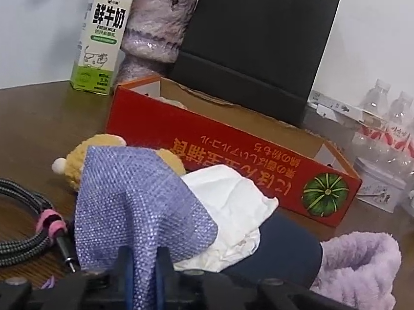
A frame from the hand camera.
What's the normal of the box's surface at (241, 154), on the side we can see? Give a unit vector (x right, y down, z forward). [-0.12, 0.31, -0.94]
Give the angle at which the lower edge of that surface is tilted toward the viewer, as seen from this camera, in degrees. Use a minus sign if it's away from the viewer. -18
